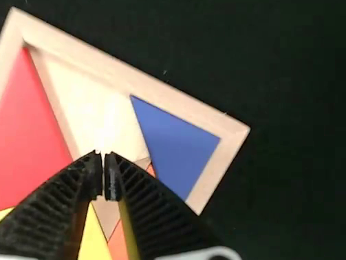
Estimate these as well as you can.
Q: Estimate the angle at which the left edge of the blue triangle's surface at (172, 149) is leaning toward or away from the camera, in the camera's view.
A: Toward by 6°.
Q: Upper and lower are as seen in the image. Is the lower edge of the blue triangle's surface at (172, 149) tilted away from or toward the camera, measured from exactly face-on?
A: Away.
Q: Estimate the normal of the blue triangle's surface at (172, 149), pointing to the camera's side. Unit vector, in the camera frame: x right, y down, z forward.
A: x=0.11, y=0.23, z=-0.97
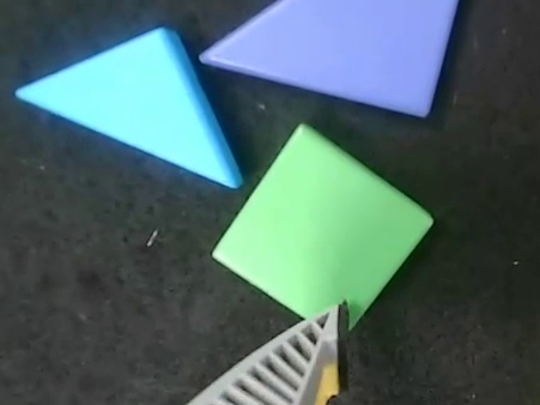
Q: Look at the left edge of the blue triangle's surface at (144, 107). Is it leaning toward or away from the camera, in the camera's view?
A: Away.
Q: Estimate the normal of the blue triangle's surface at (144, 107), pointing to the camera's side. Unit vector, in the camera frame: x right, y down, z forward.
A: x=-0.18, y=0.25, z=-0.95
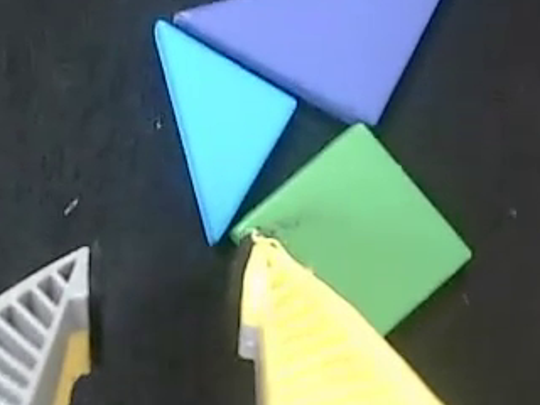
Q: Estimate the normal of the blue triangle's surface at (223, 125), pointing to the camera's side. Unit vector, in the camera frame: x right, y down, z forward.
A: x=0.14, y=-0.08, z=-0.99
